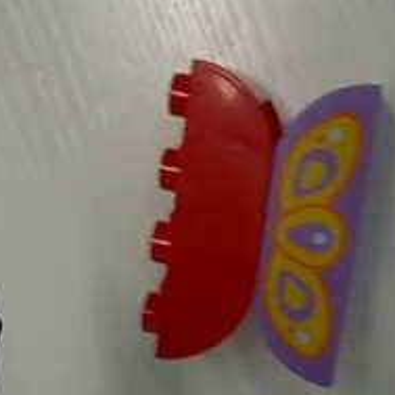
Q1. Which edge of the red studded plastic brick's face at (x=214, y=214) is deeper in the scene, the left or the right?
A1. left

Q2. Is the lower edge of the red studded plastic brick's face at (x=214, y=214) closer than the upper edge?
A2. nope

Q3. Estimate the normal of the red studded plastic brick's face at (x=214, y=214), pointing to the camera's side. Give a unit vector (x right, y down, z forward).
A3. [-0.21, 0.14, -0.97]

